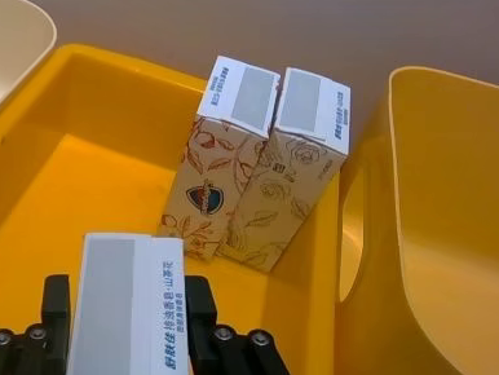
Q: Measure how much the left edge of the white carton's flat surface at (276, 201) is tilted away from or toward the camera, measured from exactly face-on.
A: 9 degrees away from the camera
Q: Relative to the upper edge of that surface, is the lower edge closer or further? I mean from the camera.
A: Further
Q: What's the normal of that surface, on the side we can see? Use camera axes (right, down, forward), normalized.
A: x=-0.14, y=0.66, z=-0.74
